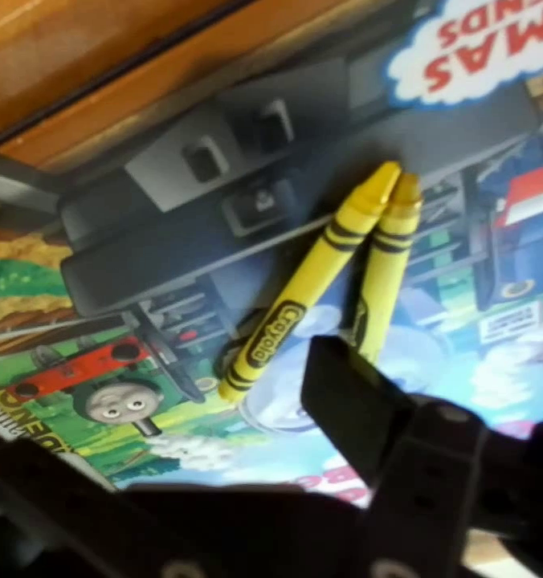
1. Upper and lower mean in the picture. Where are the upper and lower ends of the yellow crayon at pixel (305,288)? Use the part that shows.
(396,163) and (224,399)
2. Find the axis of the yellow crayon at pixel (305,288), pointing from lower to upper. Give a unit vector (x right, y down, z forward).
x=0.45, y=-0.72, z=-0.53
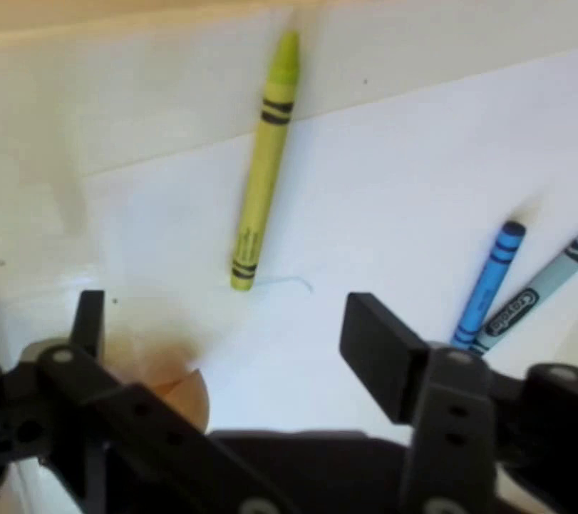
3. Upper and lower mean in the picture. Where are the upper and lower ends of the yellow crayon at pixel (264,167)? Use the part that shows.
(291,31) and (239,290)
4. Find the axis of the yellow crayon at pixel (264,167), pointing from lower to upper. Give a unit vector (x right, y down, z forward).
x=0.20, y=-0.76, z=-0.62
